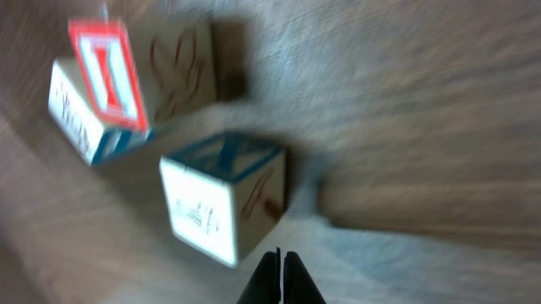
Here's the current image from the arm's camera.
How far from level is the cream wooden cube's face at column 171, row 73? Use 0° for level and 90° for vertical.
89°
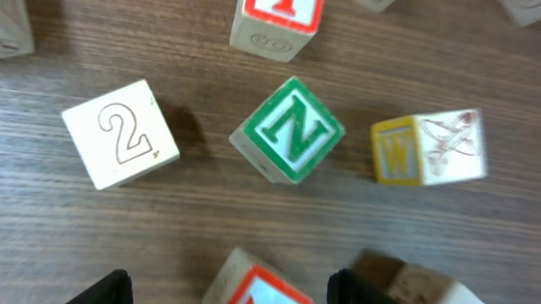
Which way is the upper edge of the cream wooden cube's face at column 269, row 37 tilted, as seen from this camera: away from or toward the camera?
toward
